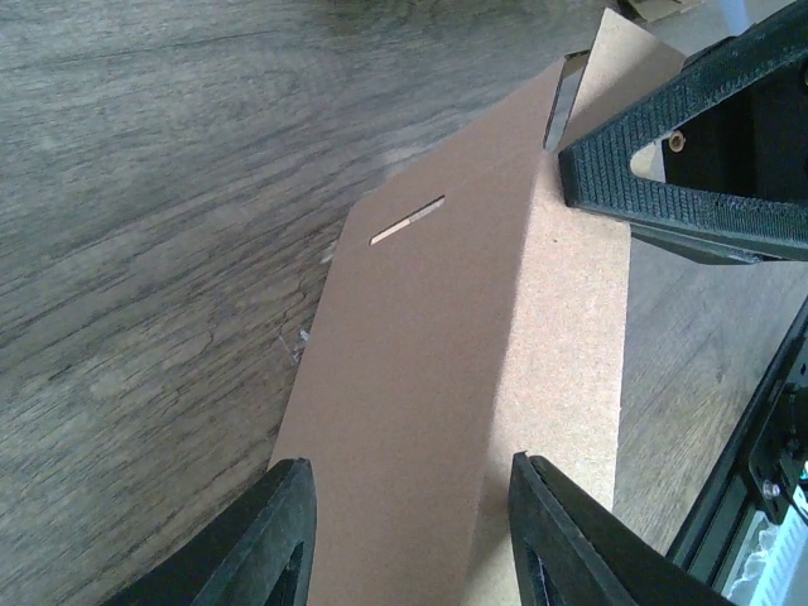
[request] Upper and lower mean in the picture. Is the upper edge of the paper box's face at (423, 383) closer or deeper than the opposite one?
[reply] deeper
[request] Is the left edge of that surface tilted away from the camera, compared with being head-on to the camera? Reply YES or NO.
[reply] YES
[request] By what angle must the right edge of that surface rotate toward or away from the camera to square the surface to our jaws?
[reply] turn it away from the camera by 53 degrees
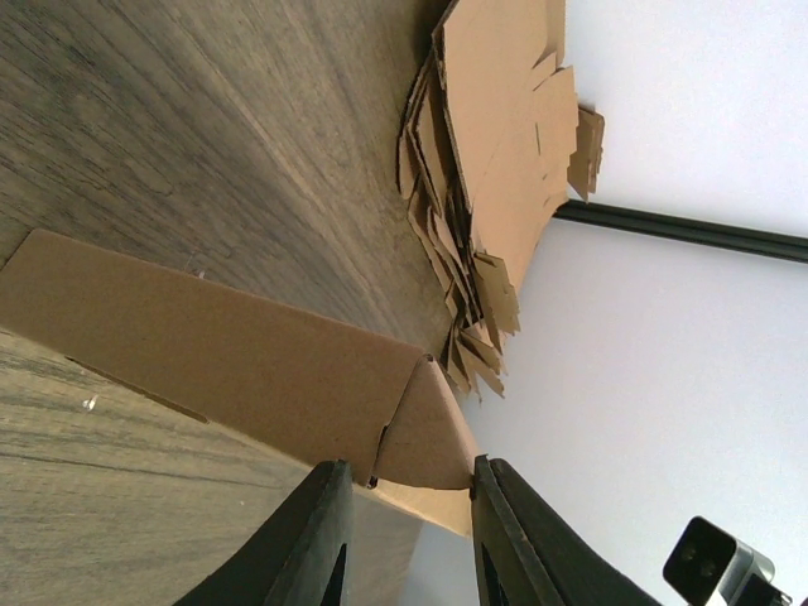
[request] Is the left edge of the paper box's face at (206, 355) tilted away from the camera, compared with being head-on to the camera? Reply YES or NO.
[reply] YES
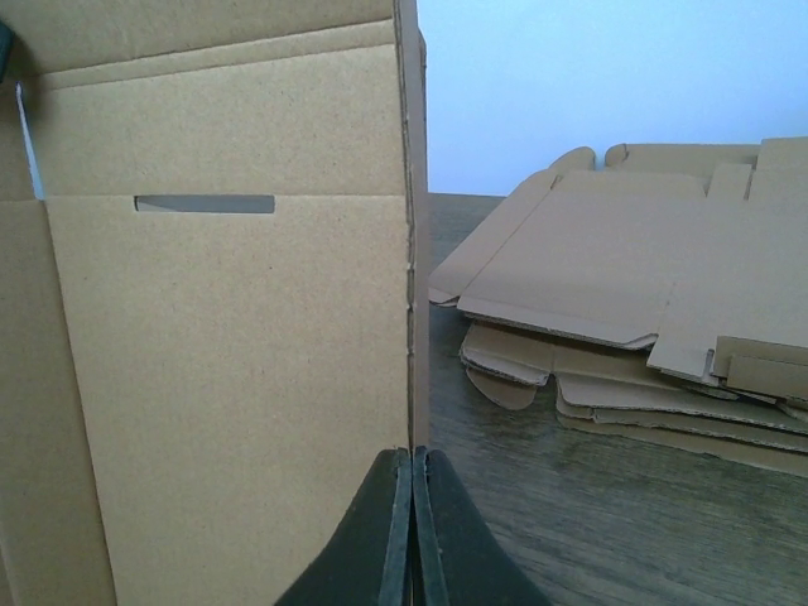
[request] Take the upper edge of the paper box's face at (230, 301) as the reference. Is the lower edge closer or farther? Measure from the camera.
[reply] farther
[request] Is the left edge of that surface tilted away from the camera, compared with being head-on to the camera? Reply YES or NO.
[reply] YES
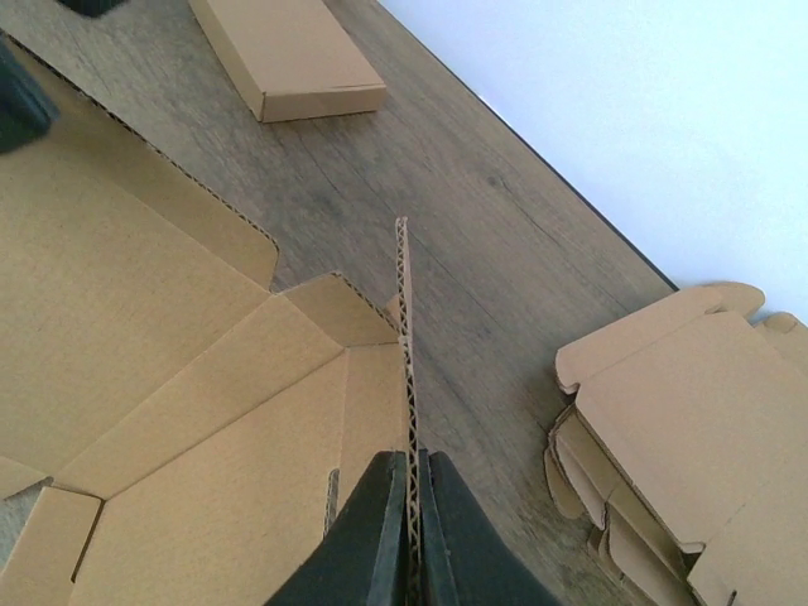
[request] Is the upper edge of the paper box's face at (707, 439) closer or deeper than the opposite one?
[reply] deeper
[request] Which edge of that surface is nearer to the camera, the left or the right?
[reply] the left edge
